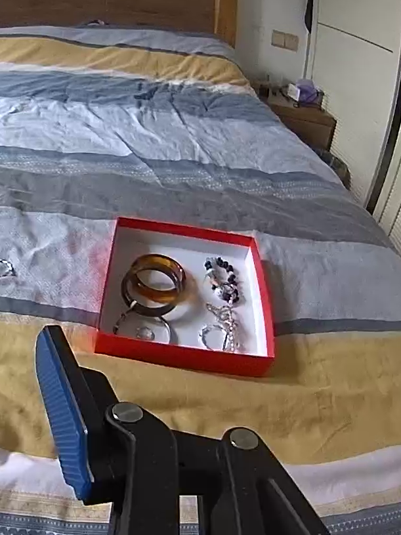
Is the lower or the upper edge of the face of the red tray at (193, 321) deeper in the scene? upper
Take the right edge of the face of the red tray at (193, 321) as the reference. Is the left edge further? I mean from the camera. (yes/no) no
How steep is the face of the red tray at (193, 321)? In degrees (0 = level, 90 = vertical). 4°
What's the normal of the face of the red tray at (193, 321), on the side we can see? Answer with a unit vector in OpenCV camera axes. [0.26, -0.72, -0.65]
